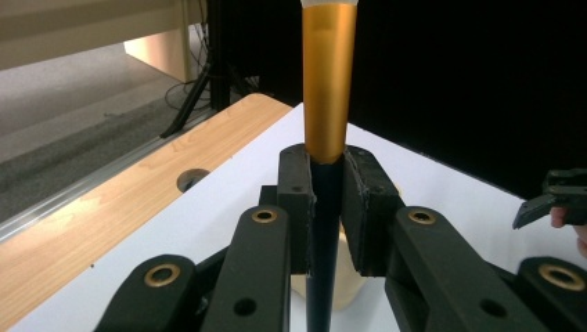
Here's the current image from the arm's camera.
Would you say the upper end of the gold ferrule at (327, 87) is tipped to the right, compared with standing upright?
No
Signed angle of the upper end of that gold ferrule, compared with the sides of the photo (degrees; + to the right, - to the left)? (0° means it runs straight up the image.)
2
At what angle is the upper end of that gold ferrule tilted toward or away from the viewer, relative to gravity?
12 degrees away
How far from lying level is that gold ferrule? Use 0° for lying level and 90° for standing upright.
75 degrees
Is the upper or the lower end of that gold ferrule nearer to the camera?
Upper
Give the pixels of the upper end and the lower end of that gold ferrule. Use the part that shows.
(329, 3) and (325, 162)
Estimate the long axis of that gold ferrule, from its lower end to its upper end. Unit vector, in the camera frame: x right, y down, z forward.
(-0.02, -0.88, -0.47)
